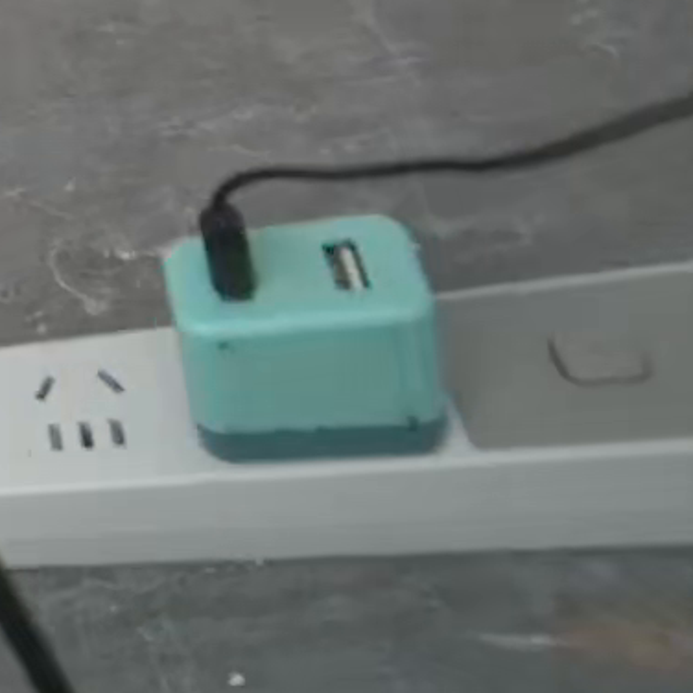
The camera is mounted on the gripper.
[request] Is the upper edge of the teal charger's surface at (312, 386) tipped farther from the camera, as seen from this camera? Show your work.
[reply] Normal (right, down, forward): x=0.06, y=0.68, z=-0.73
Result: No
